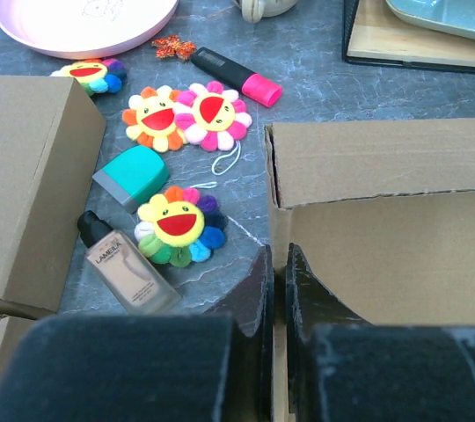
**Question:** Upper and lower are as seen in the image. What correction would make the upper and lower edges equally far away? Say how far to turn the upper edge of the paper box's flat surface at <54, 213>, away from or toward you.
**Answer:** Turn it away from me by 1 deg

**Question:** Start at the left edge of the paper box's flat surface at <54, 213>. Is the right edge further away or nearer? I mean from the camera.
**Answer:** Further away

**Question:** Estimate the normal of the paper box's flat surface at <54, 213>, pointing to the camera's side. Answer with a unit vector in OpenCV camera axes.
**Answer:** [0.99, 0.01, -0.12]

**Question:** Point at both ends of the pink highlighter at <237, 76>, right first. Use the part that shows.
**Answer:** <278, 100> and <193, 51>

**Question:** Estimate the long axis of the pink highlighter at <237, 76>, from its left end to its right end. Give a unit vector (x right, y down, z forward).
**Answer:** [0.75, 0.54, -0.38]

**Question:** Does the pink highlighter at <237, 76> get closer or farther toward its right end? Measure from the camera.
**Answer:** Closer

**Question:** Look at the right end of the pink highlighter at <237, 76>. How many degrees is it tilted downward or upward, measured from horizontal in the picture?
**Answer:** Down by 30 deg

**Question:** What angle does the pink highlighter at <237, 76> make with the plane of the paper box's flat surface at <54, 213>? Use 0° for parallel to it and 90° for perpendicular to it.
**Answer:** 53 deg

